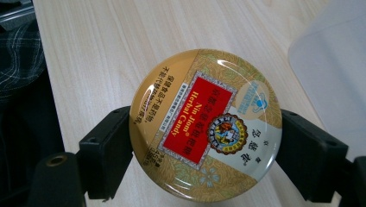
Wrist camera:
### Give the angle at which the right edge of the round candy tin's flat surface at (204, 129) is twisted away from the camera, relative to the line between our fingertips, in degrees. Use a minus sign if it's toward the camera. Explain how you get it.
Normal (right, down, forward): (-0.05, -0.08, -1.00)
Line between the fingertips: (1.00, 0.01, 0.01)
Result: -3

